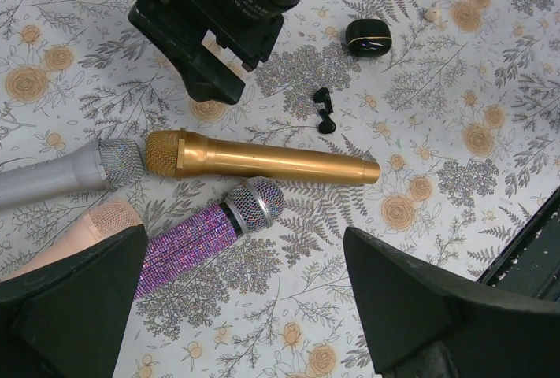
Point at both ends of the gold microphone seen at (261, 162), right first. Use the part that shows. (379, 173) and (145, 151)
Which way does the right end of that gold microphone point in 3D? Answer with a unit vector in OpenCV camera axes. [0.94, 0.07, 0.33]
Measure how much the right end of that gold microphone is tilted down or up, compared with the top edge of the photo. Down by 6 deg
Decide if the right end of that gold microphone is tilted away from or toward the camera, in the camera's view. Away
